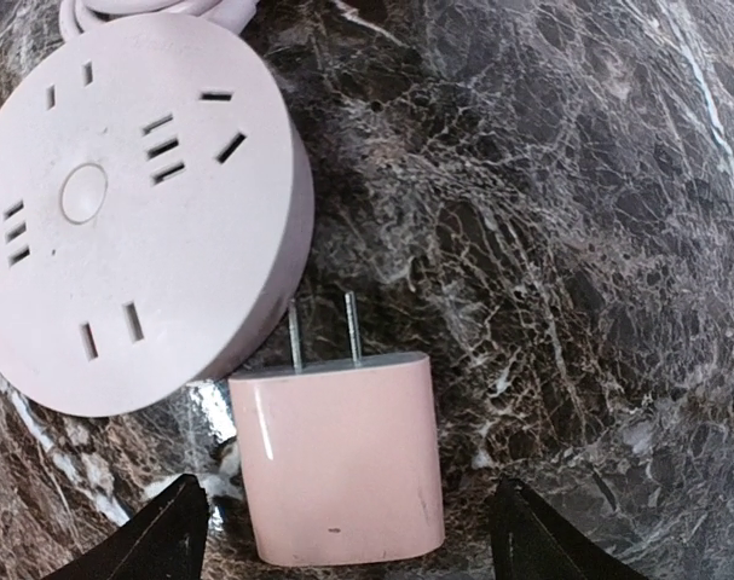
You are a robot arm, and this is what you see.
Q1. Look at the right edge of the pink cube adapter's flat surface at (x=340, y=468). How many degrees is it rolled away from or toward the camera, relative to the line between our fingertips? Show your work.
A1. Normal (right, down, forward): [0.02, -0.07, -1.00]
Line between the fingertips: [1.00, -0.01, 0.04]
Result: Toward the camera by 1°

